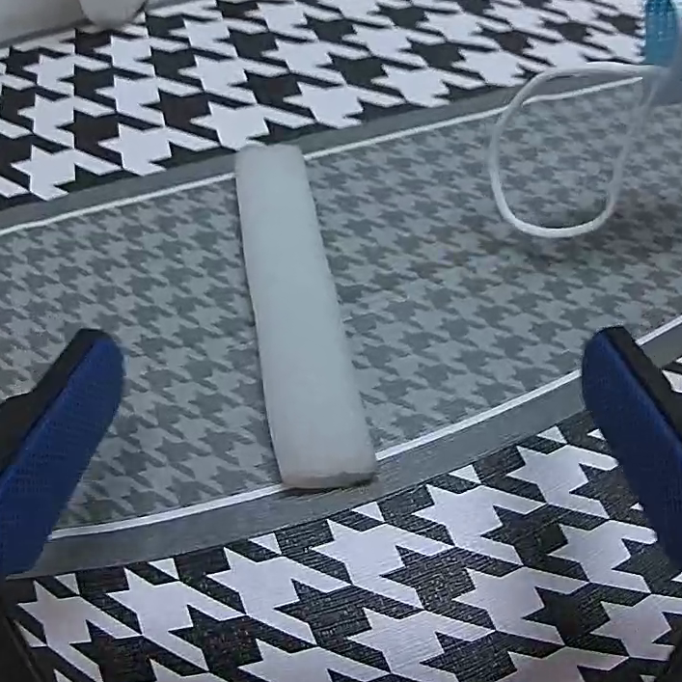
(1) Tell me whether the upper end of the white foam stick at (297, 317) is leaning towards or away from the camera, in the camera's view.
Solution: Away from the camera.
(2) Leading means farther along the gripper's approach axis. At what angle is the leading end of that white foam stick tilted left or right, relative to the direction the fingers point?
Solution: Left by 13 degrees.
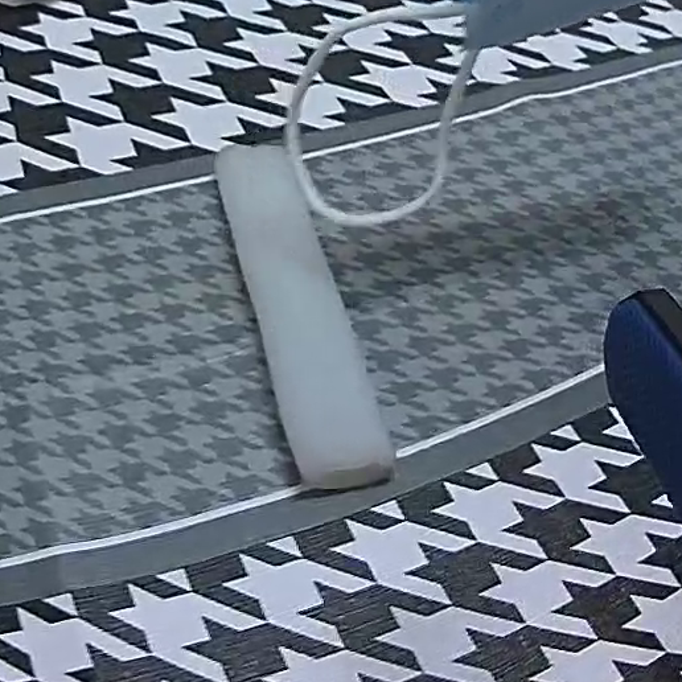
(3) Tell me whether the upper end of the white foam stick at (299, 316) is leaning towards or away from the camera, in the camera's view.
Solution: Away from the camera.
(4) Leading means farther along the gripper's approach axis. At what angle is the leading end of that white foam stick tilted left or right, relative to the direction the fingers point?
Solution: Left by 13 degrees.
